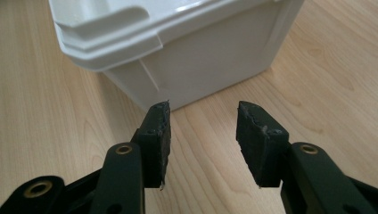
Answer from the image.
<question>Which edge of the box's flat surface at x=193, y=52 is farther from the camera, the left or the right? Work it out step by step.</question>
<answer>Normal (right, down, forward): (0.42, 0.82, -0.38)
Result: Right</answer>
